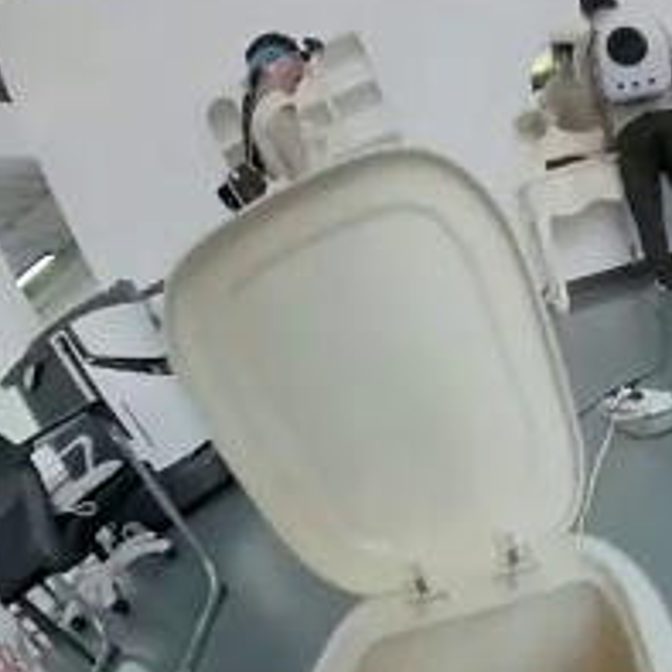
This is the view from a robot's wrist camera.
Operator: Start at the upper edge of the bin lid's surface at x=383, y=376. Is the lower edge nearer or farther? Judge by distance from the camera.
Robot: Farther
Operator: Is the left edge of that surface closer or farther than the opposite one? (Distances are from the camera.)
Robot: Farther
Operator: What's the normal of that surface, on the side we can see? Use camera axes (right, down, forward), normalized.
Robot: (-0.23, 0.29, -0.93)
